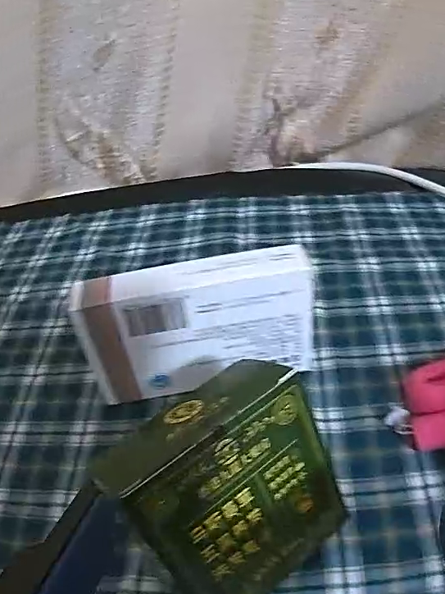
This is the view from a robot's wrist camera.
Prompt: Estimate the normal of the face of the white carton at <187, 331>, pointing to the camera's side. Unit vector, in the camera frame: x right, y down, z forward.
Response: [0.12, 0.60, -0.79]

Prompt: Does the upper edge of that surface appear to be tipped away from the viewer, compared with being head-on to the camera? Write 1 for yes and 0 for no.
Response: 0

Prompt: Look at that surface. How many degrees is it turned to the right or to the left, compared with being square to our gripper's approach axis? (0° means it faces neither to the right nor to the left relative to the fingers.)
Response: 13° to the right

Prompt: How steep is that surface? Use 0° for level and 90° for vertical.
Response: 90°

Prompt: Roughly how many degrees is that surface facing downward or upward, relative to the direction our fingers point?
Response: 30° downward

